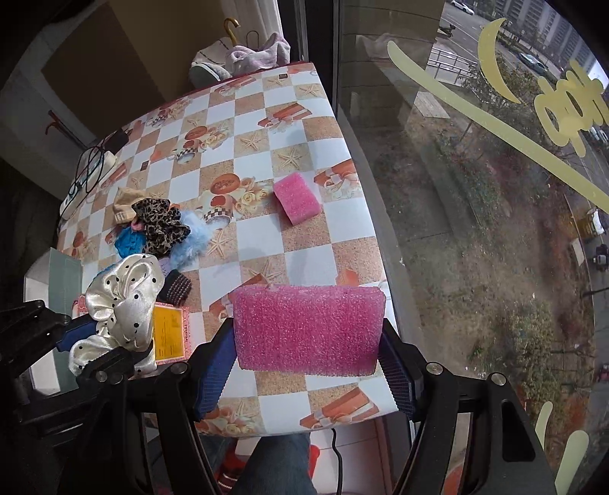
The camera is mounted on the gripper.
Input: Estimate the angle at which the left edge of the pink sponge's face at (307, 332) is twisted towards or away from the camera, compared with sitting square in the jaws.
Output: Away by 6°.
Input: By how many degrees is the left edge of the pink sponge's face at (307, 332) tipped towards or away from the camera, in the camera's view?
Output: Away by 6°.
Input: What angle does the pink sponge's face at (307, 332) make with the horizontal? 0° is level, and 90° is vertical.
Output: 20°.
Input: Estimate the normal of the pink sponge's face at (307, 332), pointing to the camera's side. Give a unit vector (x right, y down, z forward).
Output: [-0.11, 0.05, -0.99]
